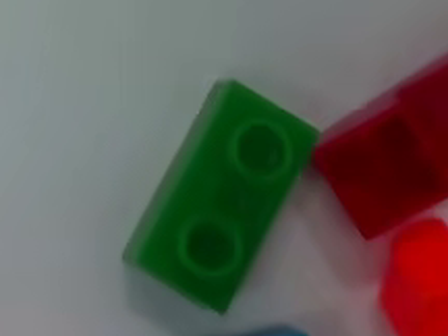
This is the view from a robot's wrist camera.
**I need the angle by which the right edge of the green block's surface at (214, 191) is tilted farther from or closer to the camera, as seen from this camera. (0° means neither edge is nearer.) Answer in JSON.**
{"direction": "farther", "degrees": 12}

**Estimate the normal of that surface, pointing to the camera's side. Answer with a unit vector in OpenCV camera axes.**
[0.22, -0.03, -0.98]

